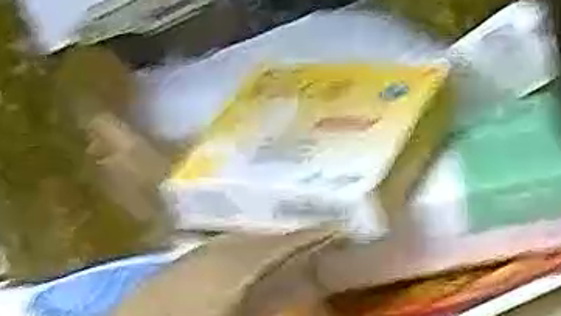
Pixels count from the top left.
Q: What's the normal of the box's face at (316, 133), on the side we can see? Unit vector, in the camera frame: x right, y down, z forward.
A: [-0.28, -0.78, -0.56]
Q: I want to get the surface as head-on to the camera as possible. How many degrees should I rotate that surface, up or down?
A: turn it 55 degrees down
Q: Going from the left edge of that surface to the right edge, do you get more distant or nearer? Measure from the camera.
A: nearer
